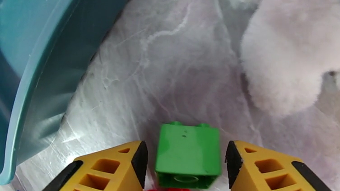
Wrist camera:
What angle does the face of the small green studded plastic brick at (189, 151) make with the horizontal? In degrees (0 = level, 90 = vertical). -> 37 degrees
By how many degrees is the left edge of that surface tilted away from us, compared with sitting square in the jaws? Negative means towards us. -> -2
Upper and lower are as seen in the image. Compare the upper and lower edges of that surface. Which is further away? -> upper
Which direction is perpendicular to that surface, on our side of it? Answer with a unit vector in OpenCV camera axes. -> [-0.03, -0.55, -0.84]
